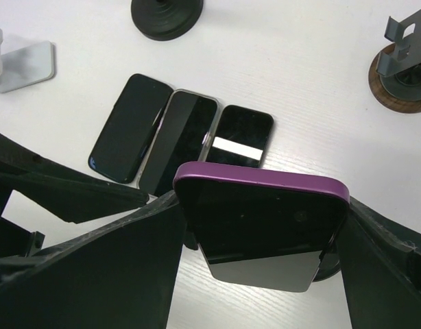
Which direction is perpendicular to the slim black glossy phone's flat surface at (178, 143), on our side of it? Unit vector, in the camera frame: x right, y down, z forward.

(-0.36, -0.16, -0.92)

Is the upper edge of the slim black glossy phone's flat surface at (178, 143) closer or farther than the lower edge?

farther

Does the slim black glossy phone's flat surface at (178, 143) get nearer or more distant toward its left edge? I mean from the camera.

more distant

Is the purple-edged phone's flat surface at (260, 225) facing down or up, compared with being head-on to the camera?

down

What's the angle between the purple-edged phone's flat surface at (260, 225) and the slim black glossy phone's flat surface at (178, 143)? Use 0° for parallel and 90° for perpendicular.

58°

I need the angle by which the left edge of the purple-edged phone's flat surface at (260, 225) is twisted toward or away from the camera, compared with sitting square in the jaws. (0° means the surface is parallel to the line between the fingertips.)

5° away

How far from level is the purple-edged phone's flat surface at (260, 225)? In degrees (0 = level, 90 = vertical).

59°

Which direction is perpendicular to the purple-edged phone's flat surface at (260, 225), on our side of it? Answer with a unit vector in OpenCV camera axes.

(-0.20, 0.75, -0.63)

